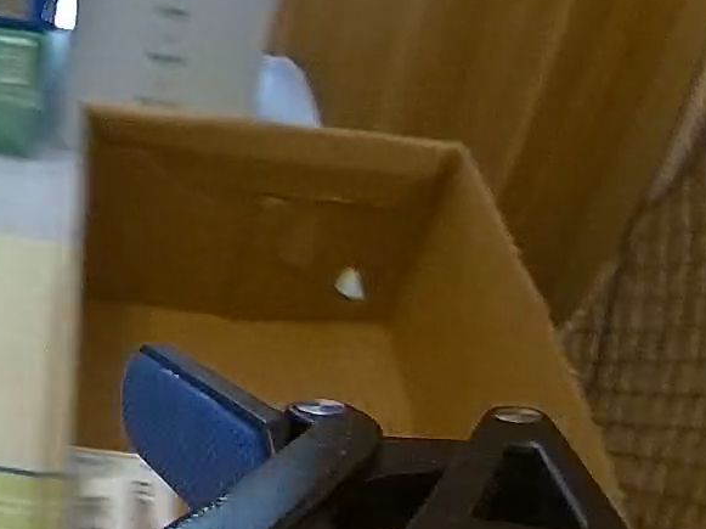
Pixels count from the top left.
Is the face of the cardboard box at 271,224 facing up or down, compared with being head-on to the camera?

down

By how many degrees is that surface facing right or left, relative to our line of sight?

12° right

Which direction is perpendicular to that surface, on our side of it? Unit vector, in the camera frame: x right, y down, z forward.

x=0.23, y=0.67, z=-0.71

